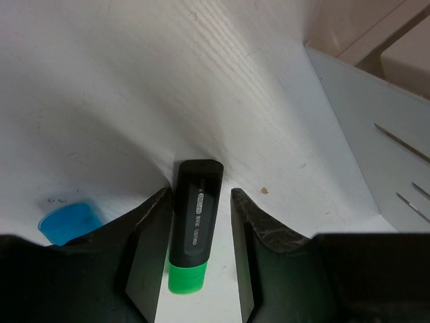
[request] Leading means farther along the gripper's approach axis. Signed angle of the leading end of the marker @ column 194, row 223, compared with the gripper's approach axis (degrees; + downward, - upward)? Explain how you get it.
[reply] Ends: upper column 203, row 158; lower column 183, row 294
Axis, lower to upper (right, down, forward): [0.15, -0.89, -0.43]
Fingers: [0.00, -0.77, 0.64]
Result: -66
